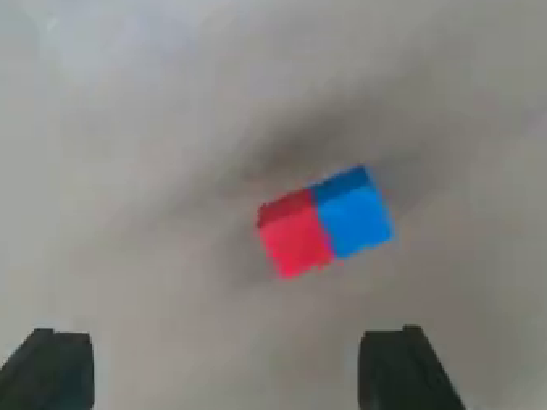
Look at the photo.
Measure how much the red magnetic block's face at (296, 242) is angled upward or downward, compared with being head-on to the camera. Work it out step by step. Normal (right, down, forward): [0.01, 0.32, -0.95]
Result: 22° down
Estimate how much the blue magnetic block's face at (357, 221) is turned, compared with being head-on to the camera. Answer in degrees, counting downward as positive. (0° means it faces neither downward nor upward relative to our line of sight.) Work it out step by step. Normal (right, down, forward): [0.01, 0.33, -0.94]
Result: 21
